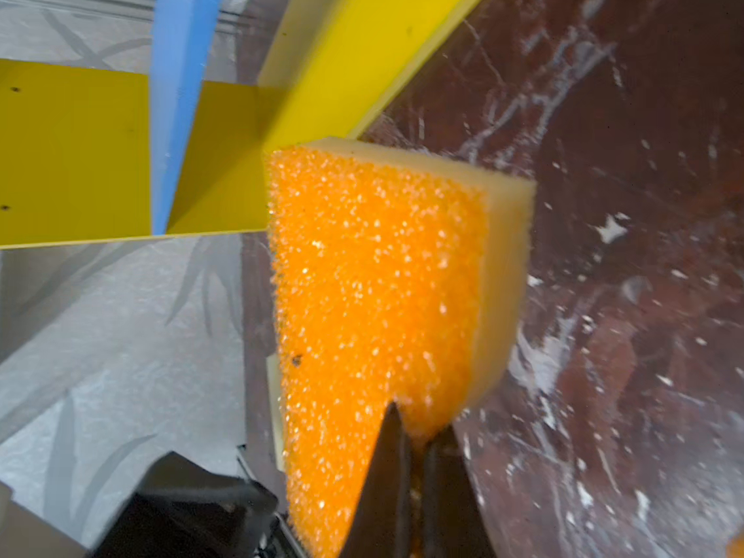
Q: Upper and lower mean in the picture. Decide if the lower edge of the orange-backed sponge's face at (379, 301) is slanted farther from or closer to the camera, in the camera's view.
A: Farther from the camera
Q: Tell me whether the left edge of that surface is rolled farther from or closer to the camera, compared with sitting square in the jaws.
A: Farther from the camera
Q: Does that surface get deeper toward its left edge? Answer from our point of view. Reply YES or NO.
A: YES
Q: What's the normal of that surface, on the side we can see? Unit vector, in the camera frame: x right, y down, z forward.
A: [-0.74, 0.26, -0.62]
